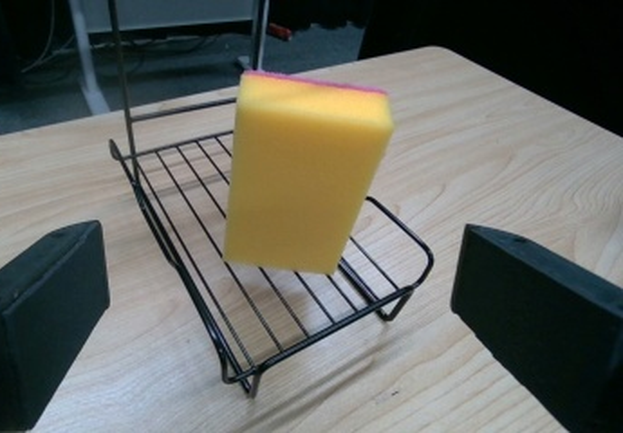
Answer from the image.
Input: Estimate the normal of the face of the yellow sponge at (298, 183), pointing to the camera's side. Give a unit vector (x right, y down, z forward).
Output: (0.05, 0.70, -0.71)
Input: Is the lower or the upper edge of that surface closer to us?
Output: Upper.
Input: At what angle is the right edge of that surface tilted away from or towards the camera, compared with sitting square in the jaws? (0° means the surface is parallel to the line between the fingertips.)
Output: 5 degrees towards.
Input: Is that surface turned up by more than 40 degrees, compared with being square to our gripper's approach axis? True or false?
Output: False.
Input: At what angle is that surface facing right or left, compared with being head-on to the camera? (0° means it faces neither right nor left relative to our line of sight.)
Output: 2 degrees right.
